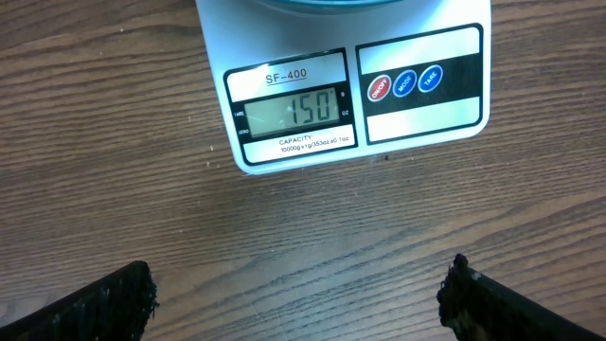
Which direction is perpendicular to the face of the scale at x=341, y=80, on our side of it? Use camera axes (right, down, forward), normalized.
(0.01, 0.31, -0.95)

